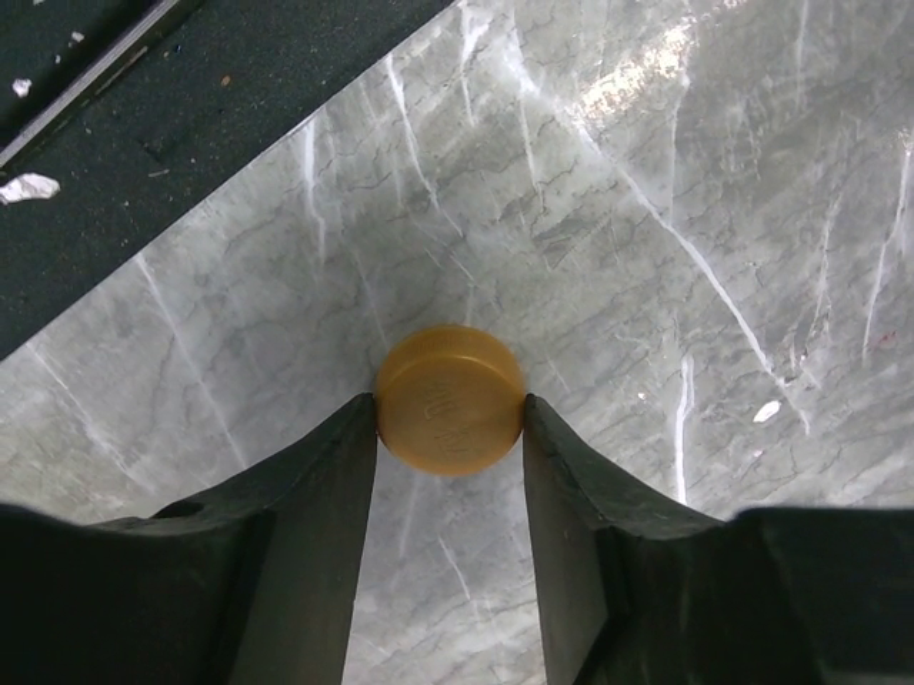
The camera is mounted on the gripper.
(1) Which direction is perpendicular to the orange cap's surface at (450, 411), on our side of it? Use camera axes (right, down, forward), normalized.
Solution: (0.00, 0.48, -0.88)
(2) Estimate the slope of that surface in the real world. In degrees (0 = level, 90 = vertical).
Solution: 1°
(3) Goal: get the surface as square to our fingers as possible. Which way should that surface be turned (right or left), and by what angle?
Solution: turn it left by 2°
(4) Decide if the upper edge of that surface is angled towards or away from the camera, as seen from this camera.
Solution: towards
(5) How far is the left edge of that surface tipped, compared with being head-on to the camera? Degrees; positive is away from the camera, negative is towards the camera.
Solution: 1
